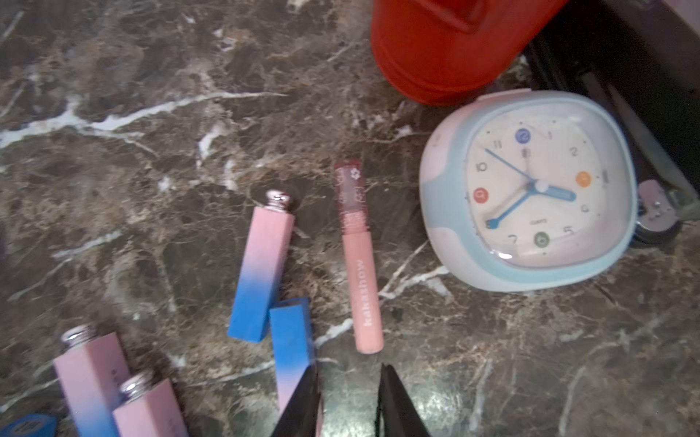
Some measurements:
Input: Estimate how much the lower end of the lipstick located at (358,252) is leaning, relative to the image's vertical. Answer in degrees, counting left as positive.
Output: -7
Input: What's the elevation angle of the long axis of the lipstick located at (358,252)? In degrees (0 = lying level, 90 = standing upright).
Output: 6°
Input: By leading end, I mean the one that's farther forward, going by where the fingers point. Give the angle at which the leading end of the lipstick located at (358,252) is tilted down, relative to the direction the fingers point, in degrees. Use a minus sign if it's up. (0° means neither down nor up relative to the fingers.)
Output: -54
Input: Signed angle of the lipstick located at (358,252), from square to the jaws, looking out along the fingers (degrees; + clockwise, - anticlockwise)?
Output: -9
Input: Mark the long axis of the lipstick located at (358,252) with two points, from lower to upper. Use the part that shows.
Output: (370,353) and (347,159)
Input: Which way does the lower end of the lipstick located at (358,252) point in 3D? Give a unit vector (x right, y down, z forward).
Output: [0.12, 0.98, -0.17]
